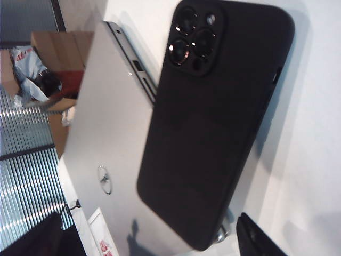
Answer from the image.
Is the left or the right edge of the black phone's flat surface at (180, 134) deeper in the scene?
Left
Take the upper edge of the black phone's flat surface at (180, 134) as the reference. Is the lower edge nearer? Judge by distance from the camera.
No
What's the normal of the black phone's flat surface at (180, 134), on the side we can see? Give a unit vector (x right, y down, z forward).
x=-0.69, y=0.11, z=-0.71
